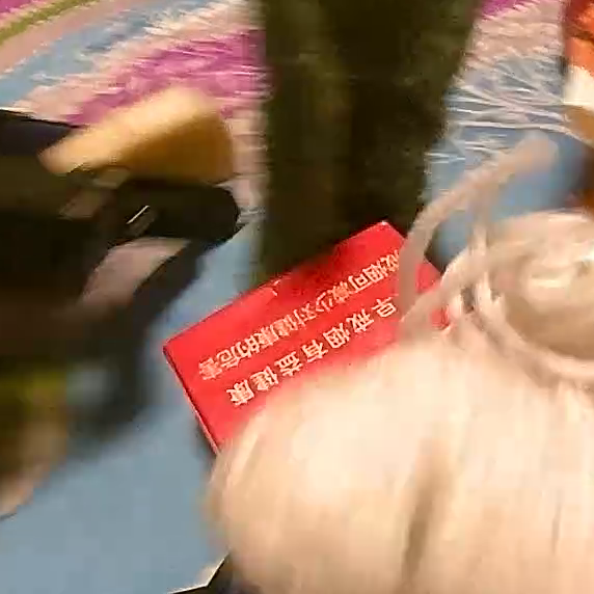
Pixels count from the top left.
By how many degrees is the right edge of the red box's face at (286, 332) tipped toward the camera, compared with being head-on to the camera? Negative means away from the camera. 12
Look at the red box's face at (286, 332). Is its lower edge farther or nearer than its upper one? Nearer.
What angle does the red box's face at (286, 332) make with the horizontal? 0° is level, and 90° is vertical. 15°.
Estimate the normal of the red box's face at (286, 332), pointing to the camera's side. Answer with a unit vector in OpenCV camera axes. (-0.17, -0.47, -0.87)
